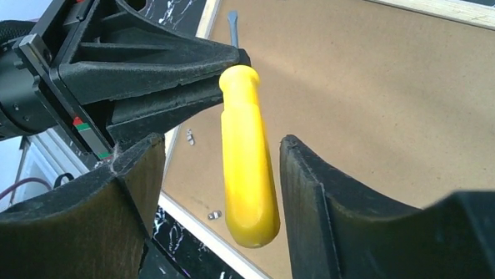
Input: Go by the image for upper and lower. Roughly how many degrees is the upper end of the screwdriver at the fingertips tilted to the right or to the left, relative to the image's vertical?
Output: left by 5 degrees
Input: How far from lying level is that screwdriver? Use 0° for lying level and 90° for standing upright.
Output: 26 degrees
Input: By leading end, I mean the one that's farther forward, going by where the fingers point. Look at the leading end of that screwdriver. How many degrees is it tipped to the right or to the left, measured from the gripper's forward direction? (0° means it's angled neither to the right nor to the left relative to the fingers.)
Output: left by 3 degrees
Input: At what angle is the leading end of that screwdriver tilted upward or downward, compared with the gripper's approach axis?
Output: down by 3 degrees
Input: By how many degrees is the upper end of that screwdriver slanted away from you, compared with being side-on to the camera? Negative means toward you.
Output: 37
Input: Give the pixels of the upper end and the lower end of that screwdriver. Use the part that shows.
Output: column 236, row 65 and column 254, row 248
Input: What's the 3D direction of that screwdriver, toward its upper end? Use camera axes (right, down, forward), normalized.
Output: x=-0.08, y=-0.80, z=0.60
